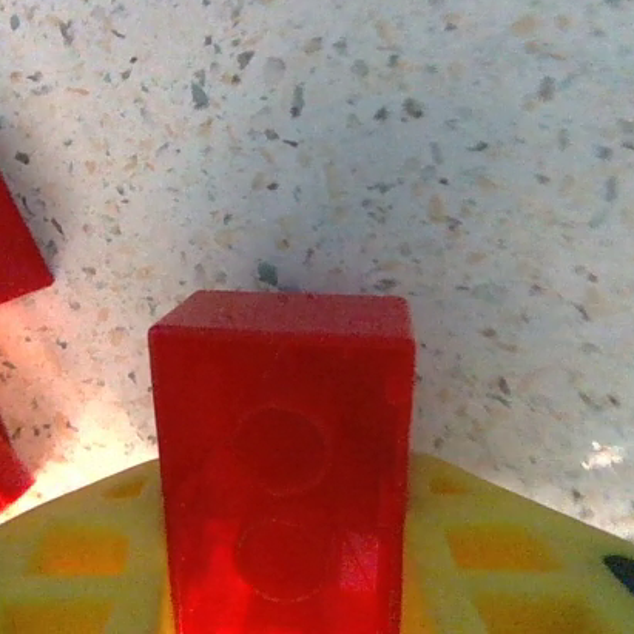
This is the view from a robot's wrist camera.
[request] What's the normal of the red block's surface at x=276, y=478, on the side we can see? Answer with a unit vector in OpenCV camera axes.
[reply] (-0.04, 0.29, -0.96)
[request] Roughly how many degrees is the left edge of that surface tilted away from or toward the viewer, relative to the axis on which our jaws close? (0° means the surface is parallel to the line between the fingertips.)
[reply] away by 5 degrees
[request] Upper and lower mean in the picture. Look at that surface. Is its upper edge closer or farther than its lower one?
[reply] closer
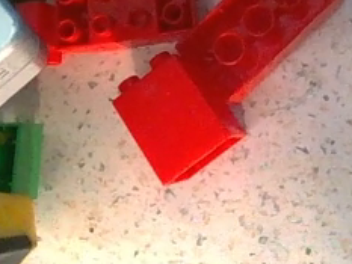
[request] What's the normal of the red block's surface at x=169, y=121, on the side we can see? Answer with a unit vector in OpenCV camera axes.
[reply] (-0.30, 0.01, -0.95)
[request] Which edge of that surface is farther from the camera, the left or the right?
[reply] left
